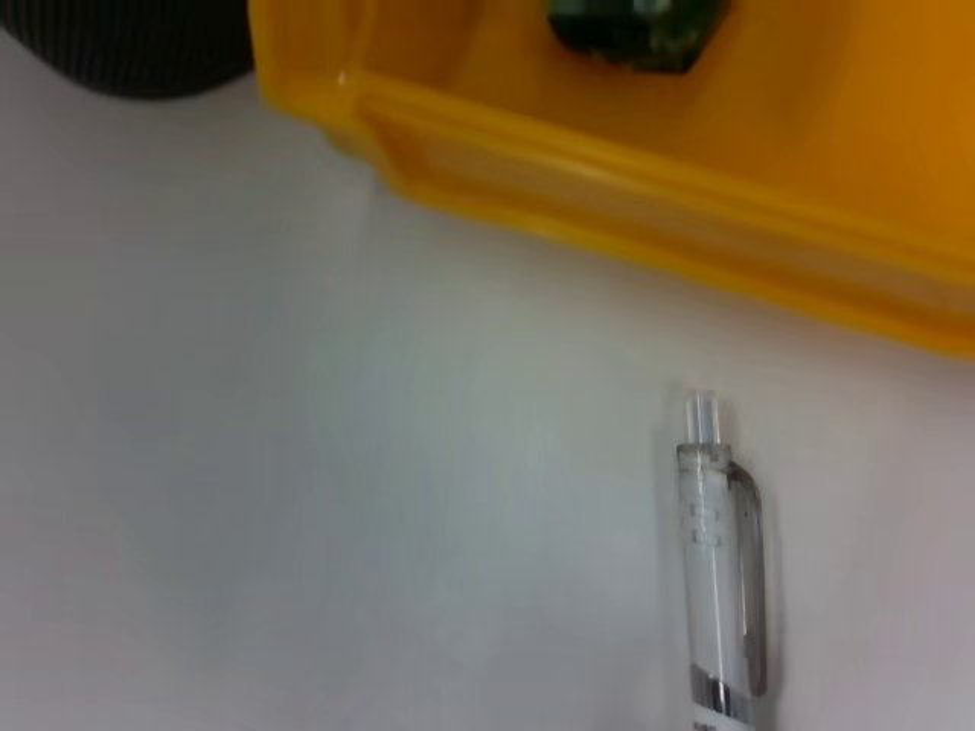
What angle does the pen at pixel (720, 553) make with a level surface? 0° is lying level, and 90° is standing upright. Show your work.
Ends: upper (700, 391); lower (742, 730)
Axis, lower to upper (right, down, forward): [-0.08, -0.98, 0.16]
Up: [-0.07, -0.10, -0.99]
Result: 4°.
